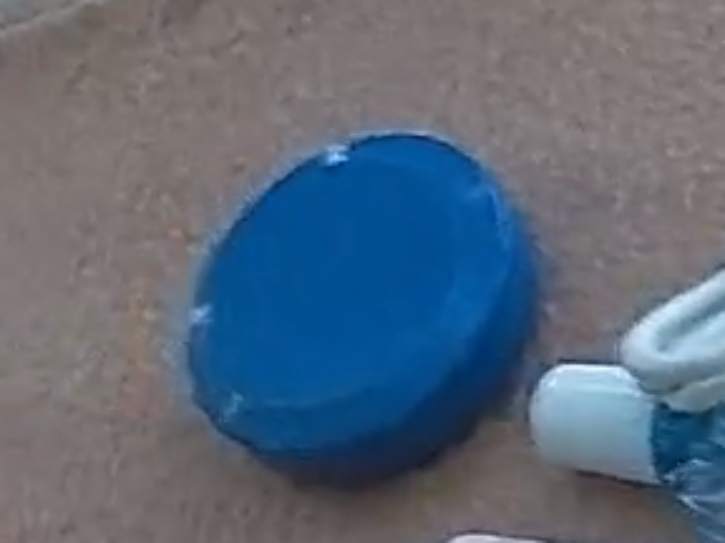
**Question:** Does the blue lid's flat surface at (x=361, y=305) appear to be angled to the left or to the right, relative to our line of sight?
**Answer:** to the left

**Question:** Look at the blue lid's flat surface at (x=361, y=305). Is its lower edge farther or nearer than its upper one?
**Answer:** nearer

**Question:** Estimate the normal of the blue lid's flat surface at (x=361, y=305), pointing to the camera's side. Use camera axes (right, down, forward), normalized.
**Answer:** x=-0.46, y=-0.49, z=-0.73

